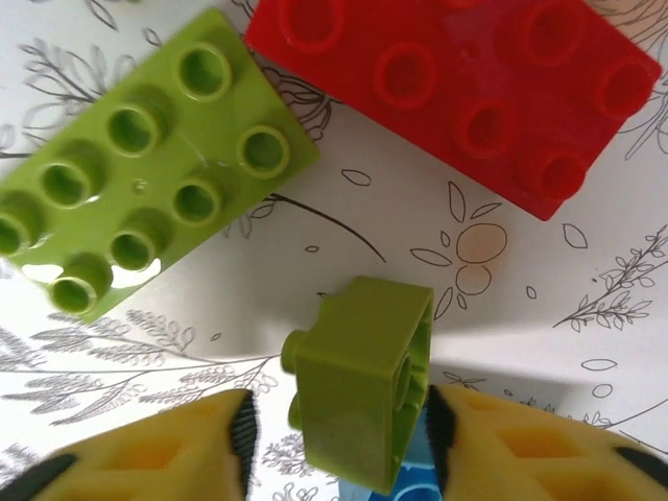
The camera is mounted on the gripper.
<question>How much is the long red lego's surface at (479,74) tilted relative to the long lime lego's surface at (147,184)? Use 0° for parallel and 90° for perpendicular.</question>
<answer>0 deg</answer>
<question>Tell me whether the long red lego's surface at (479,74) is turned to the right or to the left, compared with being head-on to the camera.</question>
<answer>right</answer>
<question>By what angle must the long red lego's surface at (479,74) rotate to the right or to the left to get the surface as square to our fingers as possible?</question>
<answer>turn it 4 deg left</answer>
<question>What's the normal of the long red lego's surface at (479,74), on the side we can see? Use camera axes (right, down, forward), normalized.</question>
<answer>(0.07, 0.40, -0.92)</answer>
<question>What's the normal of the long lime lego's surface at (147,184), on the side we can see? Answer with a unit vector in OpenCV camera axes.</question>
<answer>(0.07, 0.40, -0.91)</answer>
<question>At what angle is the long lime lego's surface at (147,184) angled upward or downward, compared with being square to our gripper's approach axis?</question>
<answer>2 deg up</answer>
